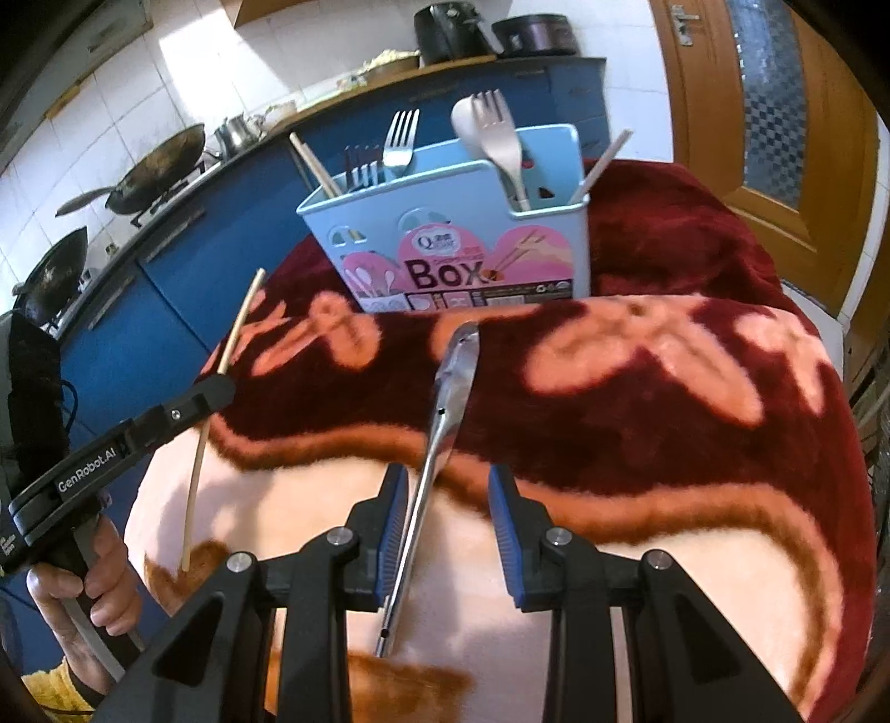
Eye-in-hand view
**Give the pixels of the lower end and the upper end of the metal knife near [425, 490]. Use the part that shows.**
[378, 656] and [471, 321]

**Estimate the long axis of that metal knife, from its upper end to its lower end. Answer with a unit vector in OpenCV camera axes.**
[-0.23, 0.74, -0.63]

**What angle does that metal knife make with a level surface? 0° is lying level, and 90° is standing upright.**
2 degrees

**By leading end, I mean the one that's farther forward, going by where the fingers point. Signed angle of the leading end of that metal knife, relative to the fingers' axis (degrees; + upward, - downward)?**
39

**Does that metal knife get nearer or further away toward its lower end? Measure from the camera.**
Nearer

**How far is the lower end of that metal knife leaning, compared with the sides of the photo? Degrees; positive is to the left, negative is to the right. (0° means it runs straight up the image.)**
15

